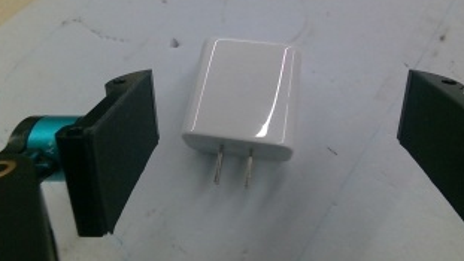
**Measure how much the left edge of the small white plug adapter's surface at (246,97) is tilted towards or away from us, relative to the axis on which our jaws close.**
2° away

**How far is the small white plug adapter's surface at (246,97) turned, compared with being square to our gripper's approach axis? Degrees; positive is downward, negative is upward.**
-43

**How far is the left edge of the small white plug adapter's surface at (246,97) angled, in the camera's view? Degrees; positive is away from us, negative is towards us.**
2

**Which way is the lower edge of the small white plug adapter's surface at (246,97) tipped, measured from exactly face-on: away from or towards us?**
towards

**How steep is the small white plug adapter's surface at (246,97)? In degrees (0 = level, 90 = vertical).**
2°

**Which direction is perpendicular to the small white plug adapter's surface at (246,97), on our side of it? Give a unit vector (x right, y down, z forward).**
(-0.08, -0.30, -0.95)

